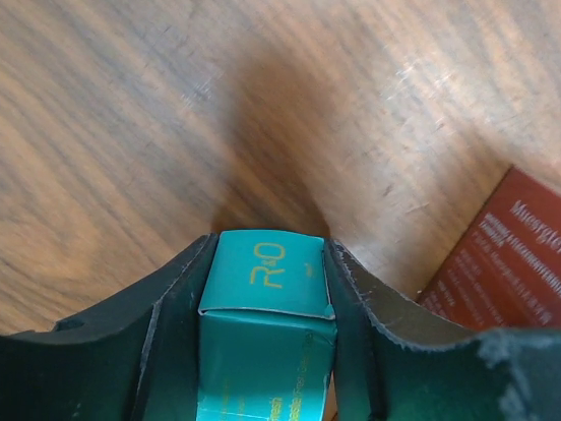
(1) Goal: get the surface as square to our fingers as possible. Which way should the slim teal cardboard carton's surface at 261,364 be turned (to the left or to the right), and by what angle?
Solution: turn it right by 2°
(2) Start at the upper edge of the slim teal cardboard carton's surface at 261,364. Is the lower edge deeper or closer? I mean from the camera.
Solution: deeper
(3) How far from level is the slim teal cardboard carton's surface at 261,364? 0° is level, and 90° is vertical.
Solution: 7°
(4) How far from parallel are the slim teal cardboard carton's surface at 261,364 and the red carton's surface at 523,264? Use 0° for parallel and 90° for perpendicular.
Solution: 87°
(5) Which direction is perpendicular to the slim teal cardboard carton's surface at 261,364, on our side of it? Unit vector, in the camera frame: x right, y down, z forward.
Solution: x=-0.04, y=0.30, z=-0.95
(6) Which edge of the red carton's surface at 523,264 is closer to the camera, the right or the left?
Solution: right
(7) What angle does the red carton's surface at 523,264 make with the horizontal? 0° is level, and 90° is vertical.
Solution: 89°
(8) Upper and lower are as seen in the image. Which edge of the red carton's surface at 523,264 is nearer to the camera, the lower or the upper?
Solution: lower
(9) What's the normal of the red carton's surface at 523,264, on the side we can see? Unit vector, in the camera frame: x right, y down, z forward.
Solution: x=-0.92, y=-0.38, z=-0.13
